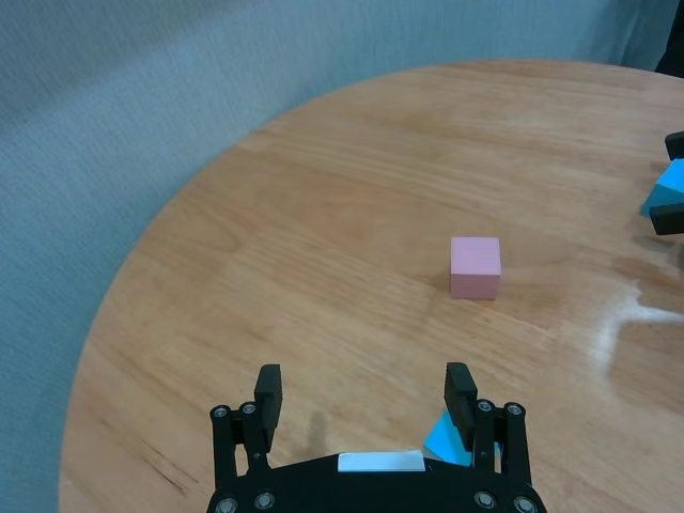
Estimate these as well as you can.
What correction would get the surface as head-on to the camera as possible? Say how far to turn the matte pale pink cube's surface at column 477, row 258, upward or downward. turn it 37 degrees downward
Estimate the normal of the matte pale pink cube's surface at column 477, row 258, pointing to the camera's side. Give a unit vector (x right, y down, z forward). (-0.18, -0.60, -0.78)
